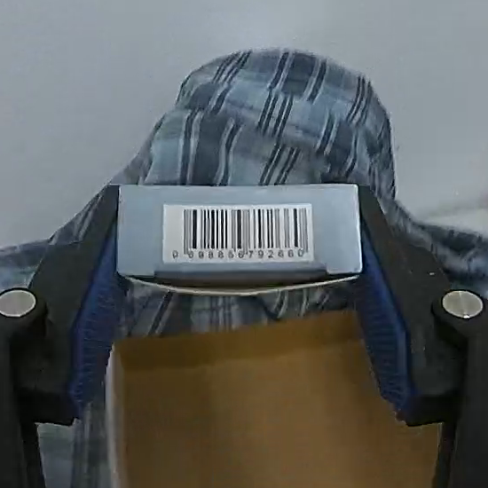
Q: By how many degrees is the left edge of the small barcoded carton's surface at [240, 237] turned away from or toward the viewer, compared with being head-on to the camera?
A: 5° toward
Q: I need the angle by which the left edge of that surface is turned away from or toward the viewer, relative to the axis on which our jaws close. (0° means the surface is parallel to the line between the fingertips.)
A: 3° toward
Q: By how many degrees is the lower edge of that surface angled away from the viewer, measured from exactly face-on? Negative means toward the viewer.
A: -4
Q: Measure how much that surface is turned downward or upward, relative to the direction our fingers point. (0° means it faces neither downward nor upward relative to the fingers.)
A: 38° up
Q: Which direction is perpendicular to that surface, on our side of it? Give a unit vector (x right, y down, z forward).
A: [0.09, -0.06, -0.99]
